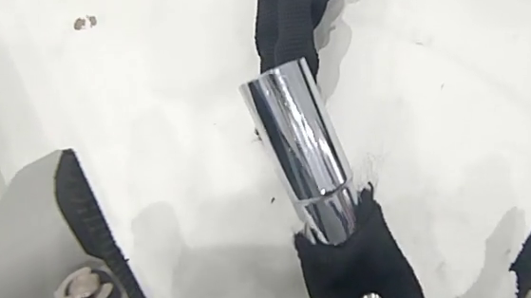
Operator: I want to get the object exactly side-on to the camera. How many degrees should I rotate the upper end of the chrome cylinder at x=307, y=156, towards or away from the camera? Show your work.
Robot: Ends: upper x=274, y=67; lower x=339, y=244
Axis, lower to upper (right, down, forward): (-0.35, -0.93, -0.07)
Result: Turn it 7° away from the camera
